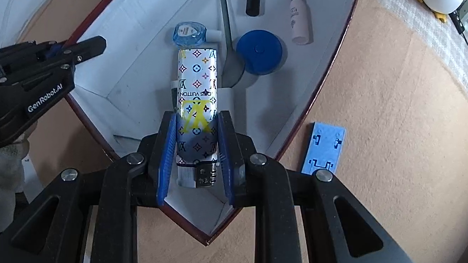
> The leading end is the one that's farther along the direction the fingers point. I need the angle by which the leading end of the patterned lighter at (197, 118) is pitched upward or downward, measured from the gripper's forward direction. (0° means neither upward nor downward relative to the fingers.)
Up by 61°.
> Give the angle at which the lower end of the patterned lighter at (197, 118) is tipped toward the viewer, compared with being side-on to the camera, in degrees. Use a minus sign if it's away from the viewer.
0
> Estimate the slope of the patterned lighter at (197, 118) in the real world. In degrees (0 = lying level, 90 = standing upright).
9°.
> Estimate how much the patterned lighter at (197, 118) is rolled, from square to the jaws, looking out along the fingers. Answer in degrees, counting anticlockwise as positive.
1
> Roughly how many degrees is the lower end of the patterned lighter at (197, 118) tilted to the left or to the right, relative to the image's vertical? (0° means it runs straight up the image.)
Right by 1°.
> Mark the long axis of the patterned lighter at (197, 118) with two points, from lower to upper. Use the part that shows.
(198, 187) and (196, 47)
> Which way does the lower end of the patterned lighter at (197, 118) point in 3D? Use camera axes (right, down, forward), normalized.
[0.03, 1.00, 0.07]
